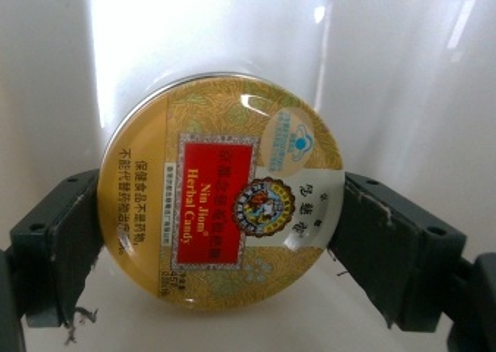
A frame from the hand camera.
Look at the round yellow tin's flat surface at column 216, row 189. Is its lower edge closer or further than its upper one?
Further.
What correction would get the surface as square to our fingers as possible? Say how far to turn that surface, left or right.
Turn it left by 2 degrees.
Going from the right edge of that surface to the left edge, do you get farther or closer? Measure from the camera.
Closer.
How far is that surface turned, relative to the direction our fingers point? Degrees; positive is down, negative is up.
1
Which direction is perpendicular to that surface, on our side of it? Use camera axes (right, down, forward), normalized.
x=0.22, y=0.31, z=-0.92
